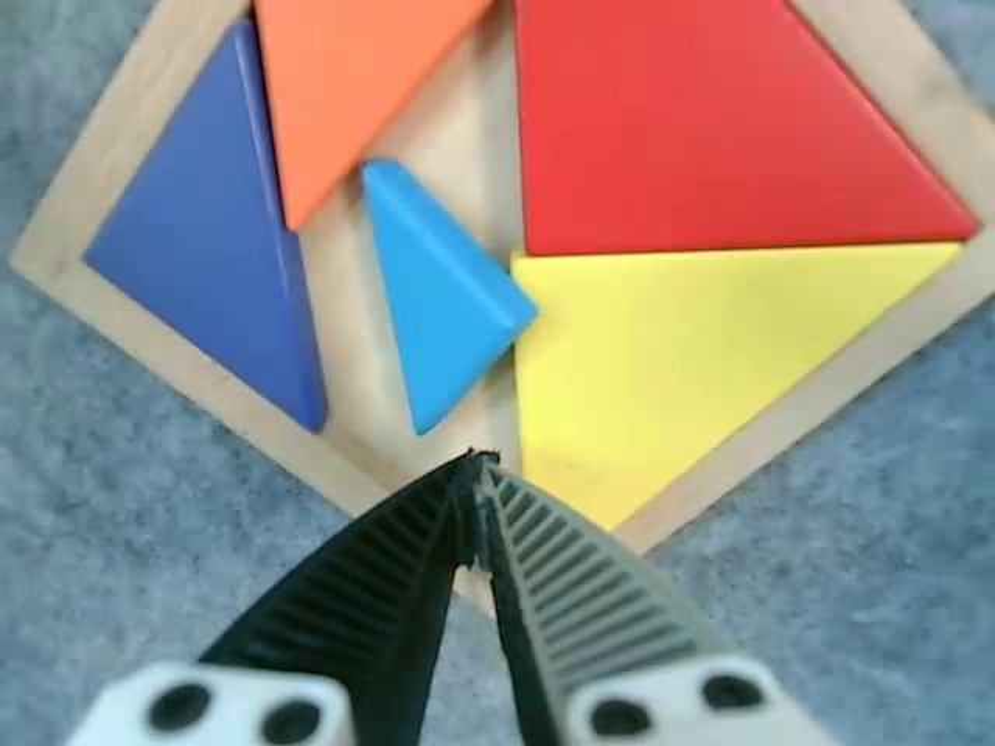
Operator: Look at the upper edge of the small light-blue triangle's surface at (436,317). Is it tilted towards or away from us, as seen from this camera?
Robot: towards
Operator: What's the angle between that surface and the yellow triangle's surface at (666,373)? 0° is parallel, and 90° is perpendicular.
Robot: 26 degrees
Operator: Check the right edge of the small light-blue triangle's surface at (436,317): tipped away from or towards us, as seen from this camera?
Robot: towards
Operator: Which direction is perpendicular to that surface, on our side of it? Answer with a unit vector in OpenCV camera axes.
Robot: (-0.49, 0.43, -0.76)
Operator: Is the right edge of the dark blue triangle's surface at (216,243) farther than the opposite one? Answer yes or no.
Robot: no
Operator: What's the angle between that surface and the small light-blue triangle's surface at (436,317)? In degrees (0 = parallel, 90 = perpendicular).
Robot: 25 degrees
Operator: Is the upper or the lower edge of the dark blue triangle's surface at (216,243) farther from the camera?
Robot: lower
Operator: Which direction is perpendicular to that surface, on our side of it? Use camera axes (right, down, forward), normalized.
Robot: (-0.08, 0.42, -0.90)
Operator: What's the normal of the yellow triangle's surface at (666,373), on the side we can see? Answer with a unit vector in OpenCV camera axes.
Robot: (-0.06, 0.44, -0.90)
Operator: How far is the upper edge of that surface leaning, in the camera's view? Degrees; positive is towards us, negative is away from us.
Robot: 26
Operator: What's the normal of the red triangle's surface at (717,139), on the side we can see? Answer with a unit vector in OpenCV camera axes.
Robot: (-0.06, 0.42, -0.91)
